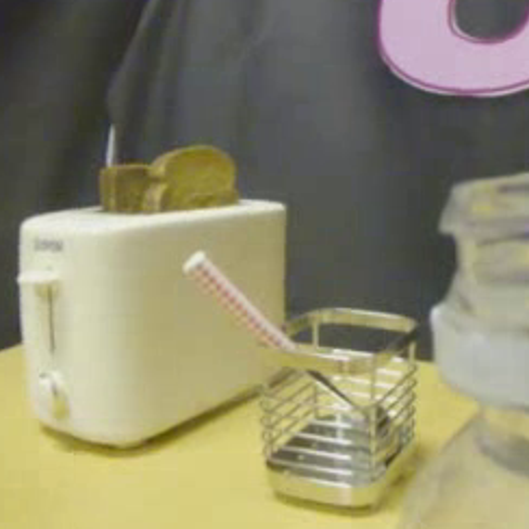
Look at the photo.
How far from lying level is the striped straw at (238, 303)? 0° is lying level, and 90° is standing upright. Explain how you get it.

Ends: right (289, 350); left (189, 256)
Axis, left to right (right, down, forward): x=0.65, y=0.69, z=0.33
Up: x=-0.03, y=-0.99, z=-0.17
Result: 49°

